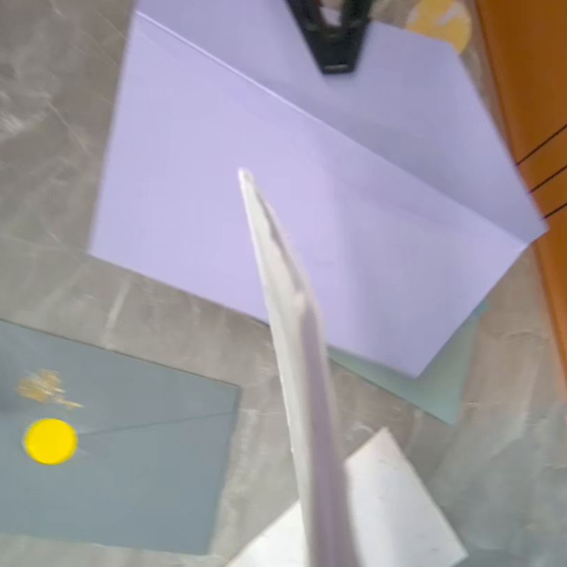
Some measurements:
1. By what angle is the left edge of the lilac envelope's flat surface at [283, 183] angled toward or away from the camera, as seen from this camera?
9 degrees away
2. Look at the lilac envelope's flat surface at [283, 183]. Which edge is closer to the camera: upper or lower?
upper
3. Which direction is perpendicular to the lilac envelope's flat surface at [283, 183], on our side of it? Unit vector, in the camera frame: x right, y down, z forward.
x=-0.14, y=0.65, z=-0.74
